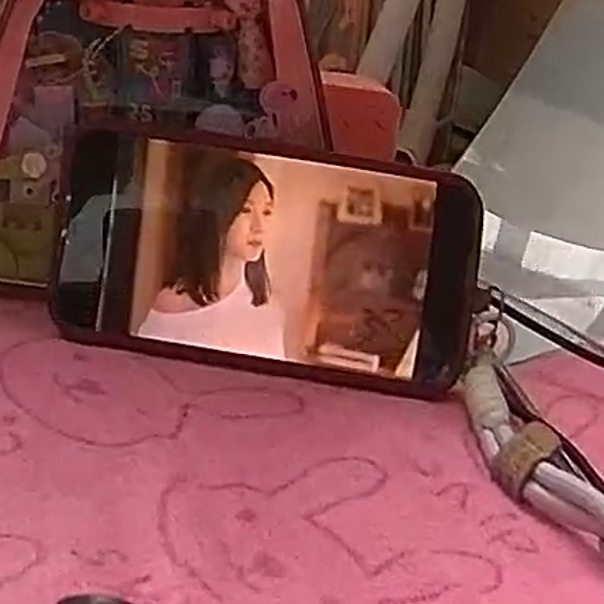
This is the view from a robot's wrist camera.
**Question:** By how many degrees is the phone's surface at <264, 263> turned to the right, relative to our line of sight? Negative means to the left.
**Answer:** 6

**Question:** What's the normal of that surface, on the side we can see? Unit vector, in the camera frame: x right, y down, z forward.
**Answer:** x=0.14, y=0.04, z=-0.99

